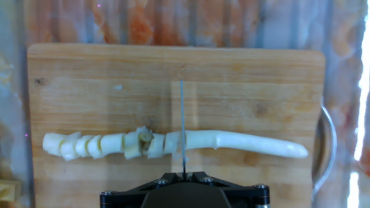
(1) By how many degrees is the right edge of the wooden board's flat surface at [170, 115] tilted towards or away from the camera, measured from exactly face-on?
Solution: towards by 3°
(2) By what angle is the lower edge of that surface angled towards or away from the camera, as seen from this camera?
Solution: away by 9°
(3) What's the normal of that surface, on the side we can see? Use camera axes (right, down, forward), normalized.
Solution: [0.00, 0.12, -0.99]
